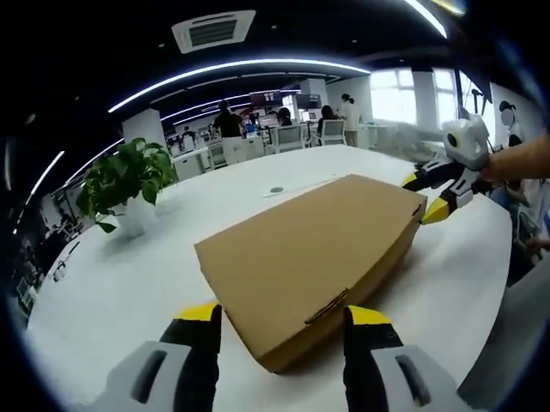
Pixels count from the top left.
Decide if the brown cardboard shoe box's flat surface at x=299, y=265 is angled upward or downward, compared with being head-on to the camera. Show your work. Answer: Normal (right, down, forward): [-0.16, -0.87, -0.46]
Result: upward
